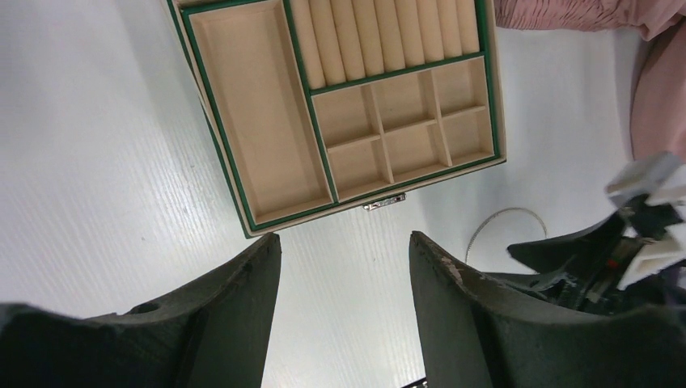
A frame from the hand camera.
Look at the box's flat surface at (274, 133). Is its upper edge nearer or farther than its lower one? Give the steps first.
Normal (right, down, forward): [0.18, 0.32, -0.93]
Result: nearer

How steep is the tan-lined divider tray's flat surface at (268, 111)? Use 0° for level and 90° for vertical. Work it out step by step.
Normal (right, down, forward): [0.17, 0.32, -0.93]
Up: [0.23, 0.23, -0.95]
Result: 6°

